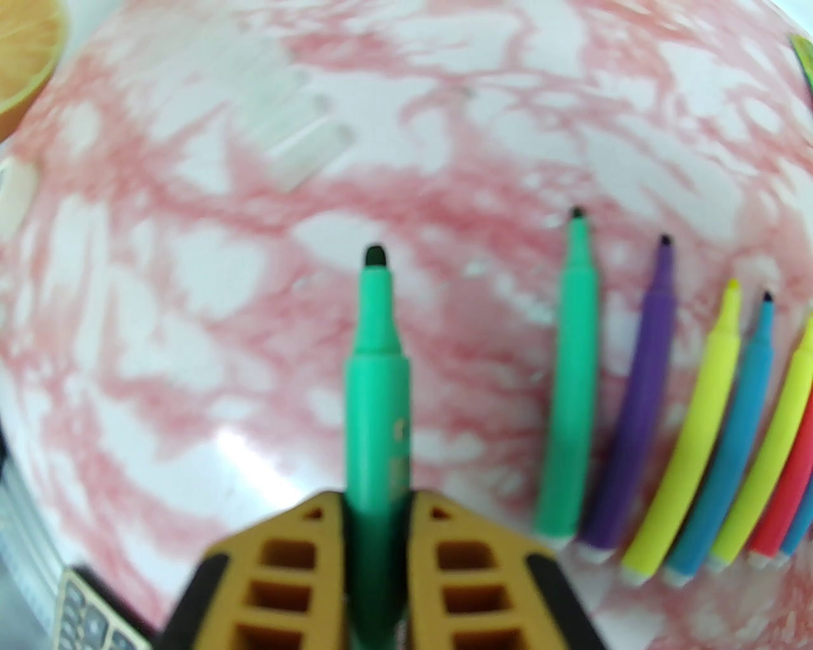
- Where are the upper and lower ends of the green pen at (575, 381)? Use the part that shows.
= (577, 207) and (549, 549)
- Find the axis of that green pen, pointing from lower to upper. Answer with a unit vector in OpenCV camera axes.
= (0.12, -0.97, 0.19)
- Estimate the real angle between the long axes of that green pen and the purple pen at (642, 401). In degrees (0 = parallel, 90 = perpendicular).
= 11°
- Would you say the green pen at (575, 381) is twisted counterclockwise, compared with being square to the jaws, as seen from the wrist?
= nope
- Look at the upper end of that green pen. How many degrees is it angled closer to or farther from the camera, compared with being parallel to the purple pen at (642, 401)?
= 1° closer
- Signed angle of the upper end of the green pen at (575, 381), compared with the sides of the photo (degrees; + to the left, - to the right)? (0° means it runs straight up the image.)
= -5
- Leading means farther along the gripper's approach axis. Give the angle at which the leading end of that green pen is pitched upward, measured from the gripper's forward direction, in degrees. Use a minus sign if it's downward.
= 50
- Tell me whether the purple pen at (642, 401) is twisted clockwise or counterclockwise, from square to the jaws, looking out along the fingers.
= CW
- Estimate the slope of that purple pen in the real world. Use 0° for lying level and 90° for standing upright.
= 0°
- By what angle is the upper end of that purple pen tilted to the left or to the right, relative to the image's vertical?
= 14° right
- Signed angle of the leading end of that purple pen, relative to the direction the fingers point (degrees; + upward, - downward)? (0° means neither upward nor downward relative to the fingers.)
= 53
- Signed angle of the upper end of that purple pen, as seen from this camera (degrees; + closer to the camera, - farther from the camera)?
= -7
